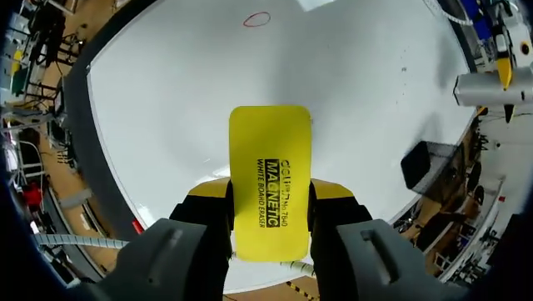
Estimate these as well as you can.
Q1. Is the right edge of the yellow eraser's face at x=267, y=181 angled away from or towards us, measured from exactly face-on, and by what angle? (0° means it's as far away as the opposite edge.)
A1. Away from us by 1 deg

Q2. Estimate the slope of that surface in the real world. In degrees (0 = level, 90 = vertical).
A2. 8 deg

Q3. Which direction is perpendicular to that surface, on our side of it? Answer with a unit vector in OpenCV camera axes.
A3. [0.02, 0.05, -1.00]

